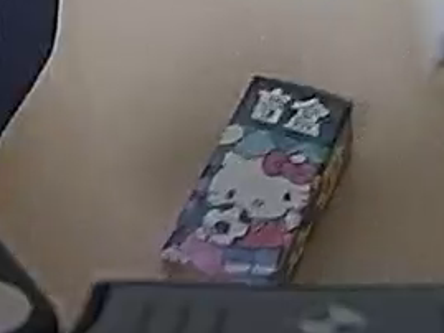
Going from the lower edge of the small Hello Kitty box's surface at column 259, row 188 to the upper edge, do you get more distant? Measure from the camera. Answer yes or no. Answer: yes
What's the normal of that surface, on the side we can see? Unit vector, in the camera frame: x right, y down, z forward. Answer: x=-0.11, y=-0.48, z=-0.87
